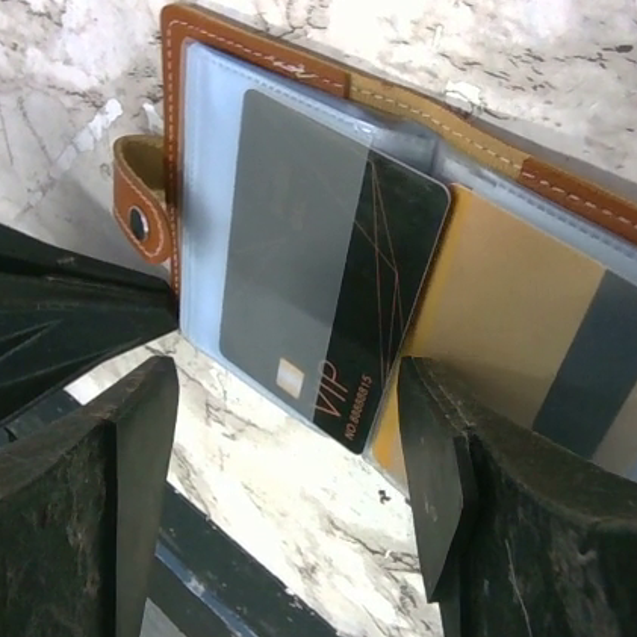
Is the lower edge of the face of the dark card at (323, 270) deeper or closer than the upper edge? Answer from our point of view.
deeper

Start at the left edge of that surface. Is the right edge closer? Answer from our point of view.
yes

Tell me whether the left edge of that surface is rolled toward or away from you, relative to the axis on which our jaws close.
away

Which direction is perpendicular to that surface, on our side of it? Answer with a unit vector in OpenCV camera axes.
x=-0.63, y=0.41, z=-0.66

